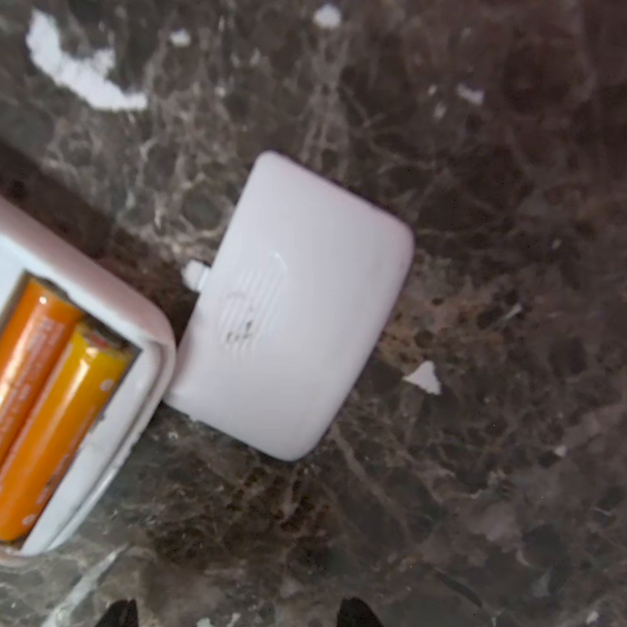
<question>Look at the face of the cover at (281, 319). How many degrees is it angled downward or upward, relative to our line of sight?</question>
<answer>7° downward</answer>
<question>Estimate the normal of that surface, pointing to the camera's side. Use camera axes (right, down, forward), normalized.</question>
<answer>[0.18, 0.10, -0.98]</answer>
